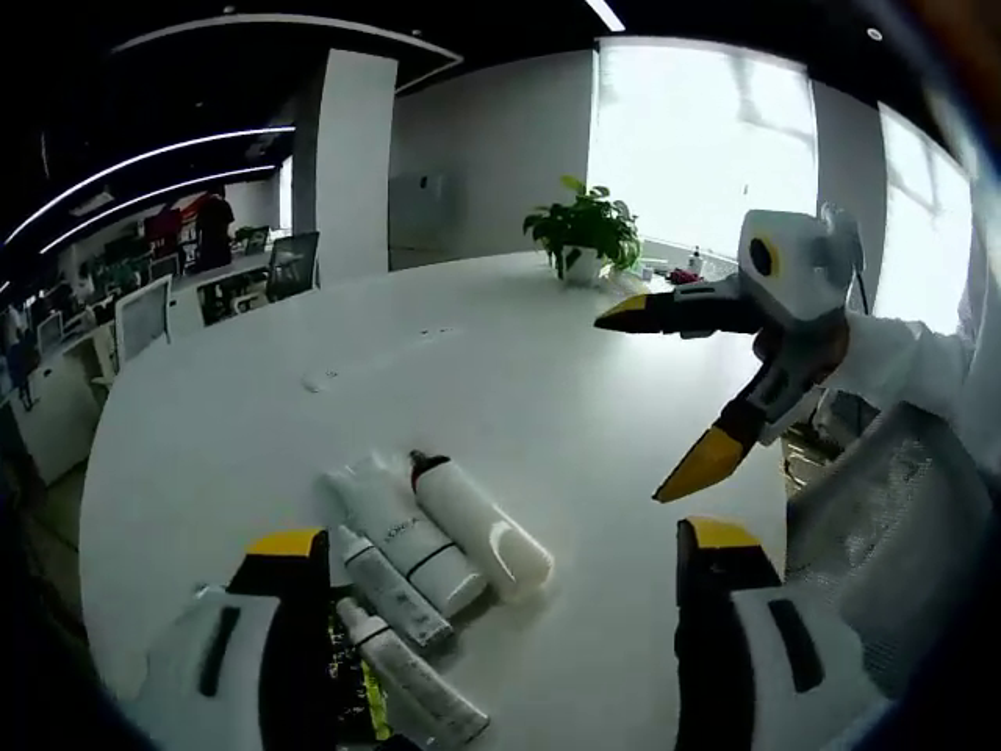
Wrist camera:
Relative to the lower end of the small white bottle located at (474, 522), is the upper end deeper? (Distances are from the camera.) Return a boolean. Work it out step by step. Ends: upper (412, 453); lower (540, 585)
Axis, lower to upper (right, down, forward): x=-0.65, y=-0.41, z=0.64
Result: True
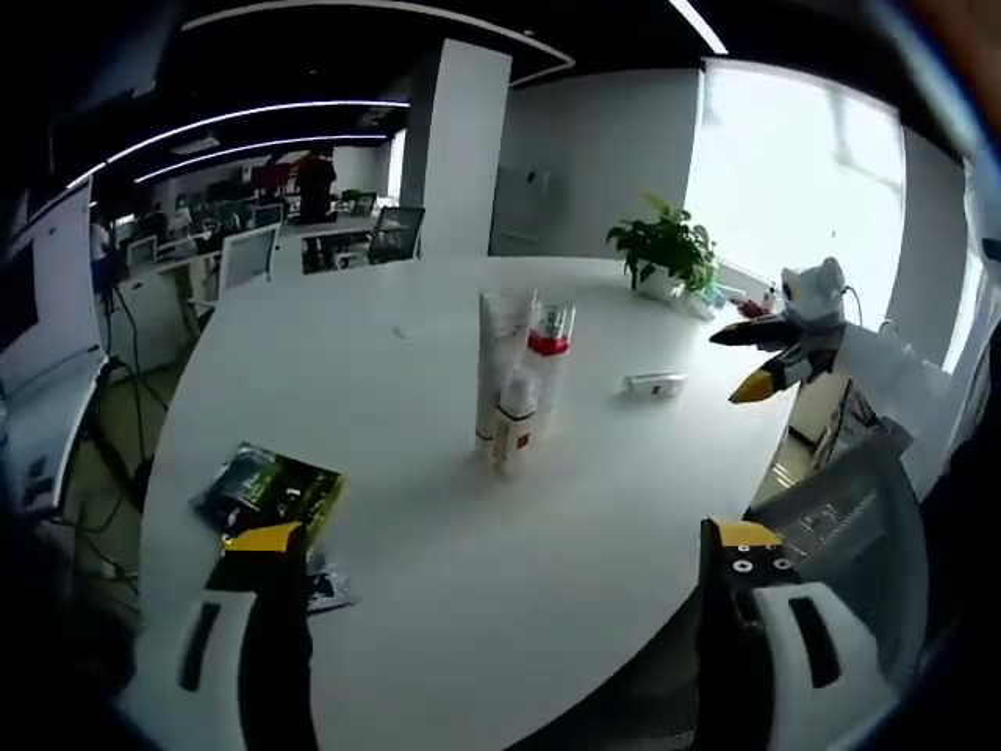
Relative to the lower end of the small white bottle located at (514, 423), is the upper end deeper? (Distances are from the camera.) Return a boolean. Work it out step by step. Ends: upper (523, 370); lower (505, 475)
Axis, lower to upper (right, down, forward): x=0.12, y=-0.89, z=-0.44
Result: False
